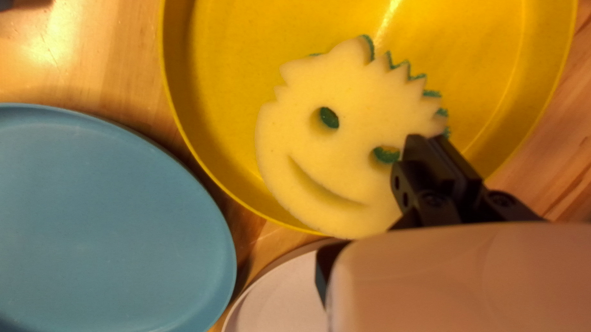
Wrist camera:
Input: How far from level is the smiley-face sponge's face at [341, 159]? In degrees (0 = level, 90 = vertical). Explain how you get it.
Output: Normal (right, down, forward): (-0.07, 0.38, -0.92)
Up: (0.09, 0.45, -0.89)
Result: 10 deg
